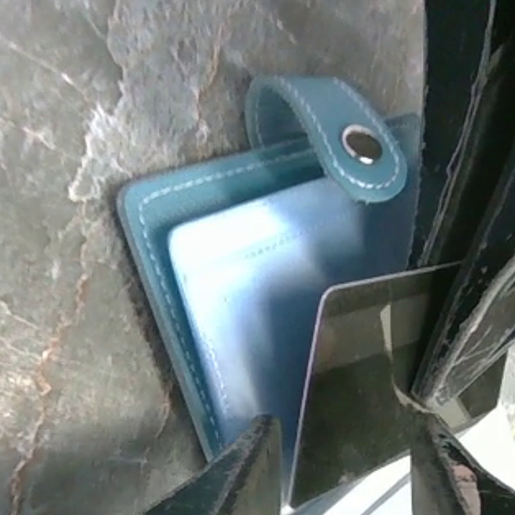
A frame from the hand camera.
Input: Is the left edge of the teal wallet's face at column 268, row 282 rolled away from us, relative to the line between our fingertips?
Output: No
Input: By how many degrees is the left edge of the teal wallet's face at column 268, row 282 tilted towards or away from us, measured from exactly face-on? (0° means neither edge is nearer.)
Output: 39 degrees towards us
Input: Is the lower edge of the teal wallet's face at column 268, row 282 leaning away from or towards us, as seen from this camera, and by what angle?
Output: 2 degrees towards us
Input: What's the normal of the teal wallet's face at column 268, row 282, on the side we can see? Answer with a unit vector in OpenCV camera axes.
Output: x=0.61, y=-0.06, z=-0.79
